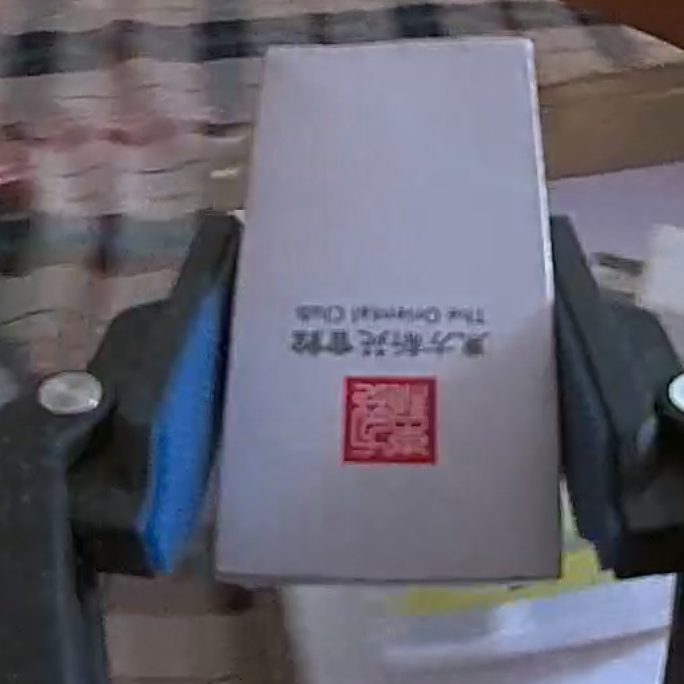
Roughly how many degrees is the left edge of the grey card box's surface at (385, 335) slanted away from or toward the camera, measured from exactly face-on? away from the camera by 4°
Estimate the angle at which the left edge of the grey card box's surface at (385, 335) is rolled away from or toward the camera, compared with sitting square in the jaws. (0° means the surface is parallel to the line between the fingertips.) away from the camera by 5°
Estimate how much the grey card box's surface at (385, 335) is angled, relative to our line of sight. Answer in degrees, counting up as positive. 15
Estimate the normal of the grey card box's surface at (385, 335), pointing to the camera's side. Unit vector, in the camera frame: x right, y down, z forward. [-0.11, -0.24, -0.96]
